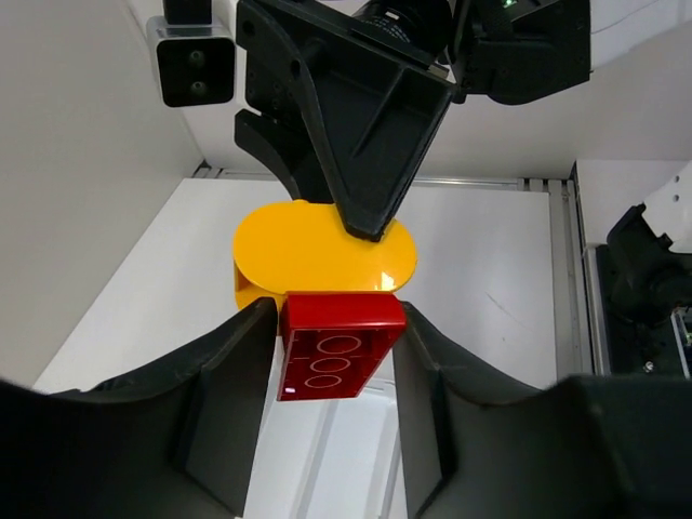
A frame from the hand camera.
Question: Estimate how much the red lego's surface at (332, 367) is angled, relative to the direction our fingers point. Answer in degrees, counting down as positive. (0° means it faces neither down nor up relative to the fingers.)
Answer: 2

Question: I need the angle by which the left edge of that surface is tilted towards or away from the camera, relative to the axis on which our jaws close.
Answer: 5° towards.

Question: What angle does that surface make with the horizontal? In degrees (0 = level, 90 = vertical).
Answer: 87°.

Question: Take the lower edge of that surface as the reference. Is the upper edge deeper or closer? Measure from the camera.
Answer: Closer.

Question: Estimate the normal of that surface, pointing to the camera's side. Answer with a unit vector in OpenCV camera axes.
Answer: (0.07, 0.78, -0.62)

